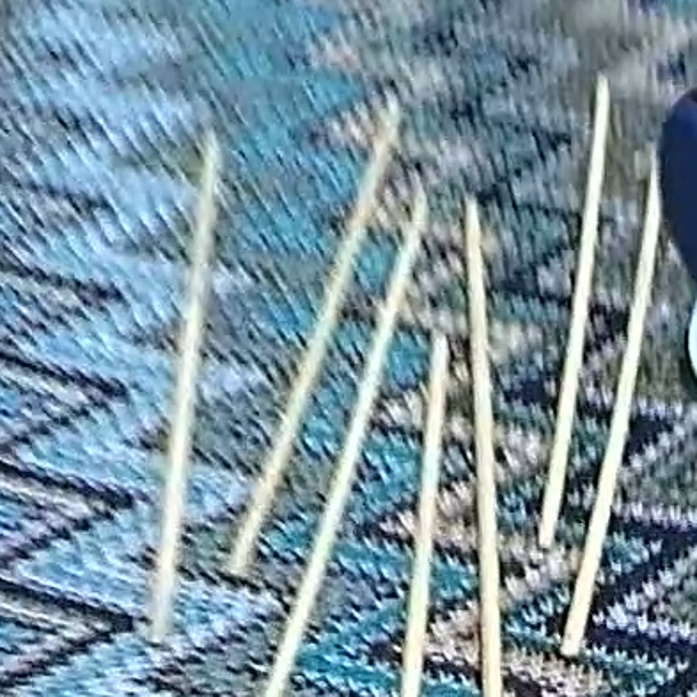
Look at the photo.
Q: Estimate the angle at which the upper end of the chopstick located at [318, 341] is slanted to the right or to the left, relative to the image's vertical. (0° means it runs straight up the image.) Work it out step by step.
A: Ends: upper [396, 99]; lower [233, 578]
Result: To the right by 19 degrees.
